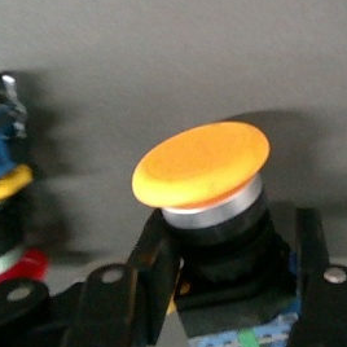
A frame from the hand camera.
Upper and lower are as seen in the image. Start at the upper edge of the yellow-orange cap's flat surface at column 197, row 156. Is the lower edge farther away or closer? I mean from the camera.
Closer
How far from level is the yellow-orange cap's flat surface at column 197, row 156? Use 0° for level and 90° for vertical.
83 degrees
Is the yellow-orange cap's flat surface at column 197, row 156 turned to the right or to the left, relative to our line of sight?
Left
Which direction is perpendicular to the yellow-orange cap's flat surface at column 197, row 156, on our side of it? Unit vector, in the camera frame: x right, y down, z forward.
(-0.22, -0.82, -0.53)
